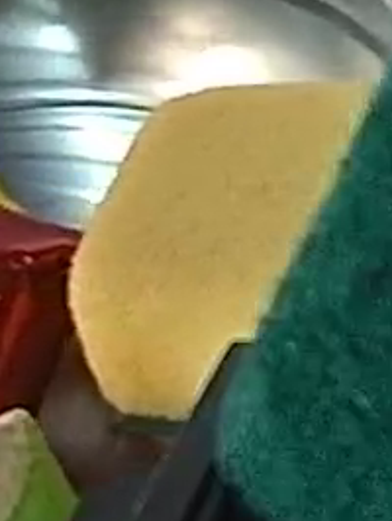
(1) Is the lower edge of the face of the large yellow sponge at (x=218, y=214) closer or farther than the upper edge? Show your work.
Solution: Normal (right, down, forward): [-0.23, -0.76, -0.61]
Result: closer
